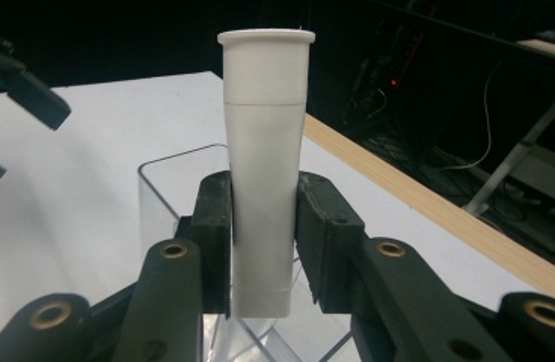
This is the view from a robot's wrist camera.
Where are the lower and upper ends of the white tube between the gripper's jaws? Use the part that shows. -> (263, 318) and (266, 29)
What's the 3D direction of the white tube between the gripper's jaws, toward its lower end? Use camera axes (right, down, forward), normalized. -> x=-0.02, y=0.95, z=0.32
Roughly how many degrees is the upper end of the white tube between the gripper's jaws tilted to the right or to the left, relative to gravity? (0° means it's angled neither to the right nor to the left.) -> 14° left.
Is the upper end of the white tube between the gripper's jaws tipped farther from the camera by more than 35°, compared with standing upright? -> No.
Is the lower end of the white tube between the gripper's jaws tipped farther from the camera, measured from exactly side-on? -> Yes.
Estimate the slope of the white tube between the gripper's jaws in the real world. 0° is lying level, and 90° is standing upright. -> 69°.
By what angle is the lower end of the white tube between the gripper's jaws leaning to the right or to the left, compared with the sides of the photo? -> 1° left.
